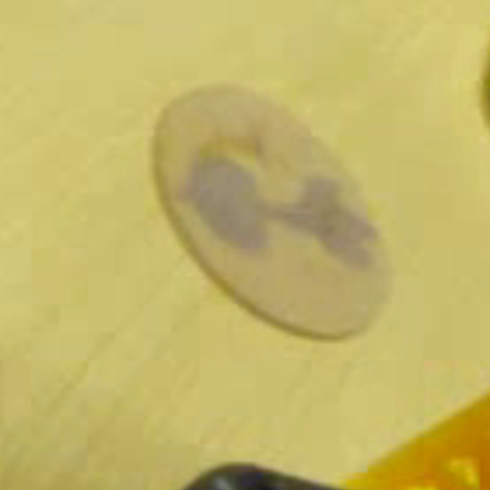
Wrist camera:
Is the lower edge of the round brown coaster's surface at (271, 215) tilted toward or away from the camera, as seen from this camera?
toward

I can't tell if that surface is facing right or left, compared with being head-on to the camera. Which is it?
right

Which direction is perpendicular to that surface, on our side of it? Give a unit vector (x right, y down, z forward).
[0.62, -0.43, -0.65]

